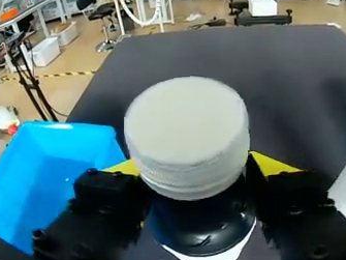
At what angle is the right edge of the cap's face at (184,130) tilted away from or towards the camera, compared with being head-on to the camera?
towards the camera by 5 deg
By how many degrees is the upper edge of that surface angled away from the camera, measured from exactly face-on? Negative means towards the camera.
24
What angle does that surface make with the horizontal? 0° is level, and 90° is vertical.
18 deg
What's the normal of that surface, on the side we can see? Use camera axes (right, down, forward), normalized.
x=-0.13, y=-0.40, z=-0.91
